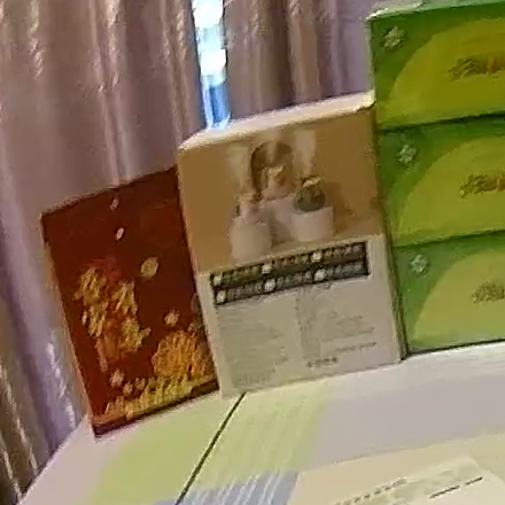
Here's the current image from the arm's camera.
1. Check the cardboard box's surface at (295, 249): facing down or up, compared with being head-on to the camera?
down
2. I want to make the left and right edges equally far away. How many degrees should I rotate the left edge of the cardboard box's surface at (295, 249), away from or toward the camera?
turn it 11 deg toward the camera
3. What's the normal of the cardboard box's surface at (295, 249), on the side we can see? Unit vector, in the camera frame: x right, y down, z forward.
(-0.23, 0.21, -0.95)
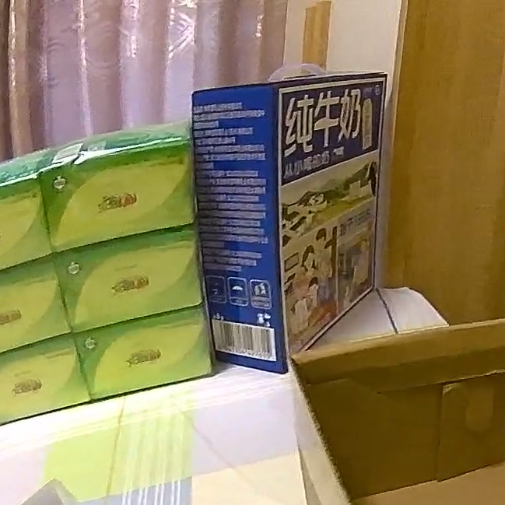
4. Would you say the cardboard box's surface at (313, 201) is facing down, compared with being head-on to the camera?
yes
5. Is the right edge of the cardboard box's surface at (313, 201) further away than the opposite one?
yes
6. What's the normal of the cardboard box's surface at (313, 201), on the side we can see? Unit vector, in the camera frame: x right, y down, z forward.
(0.82, 0.11, -0.56)
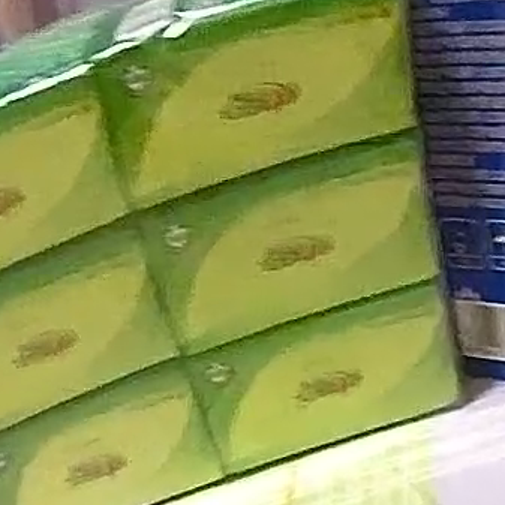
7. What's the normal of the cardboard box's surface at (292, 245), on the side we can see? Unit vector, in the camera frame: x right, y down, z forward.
(-0.02, 0.45, -0.89)
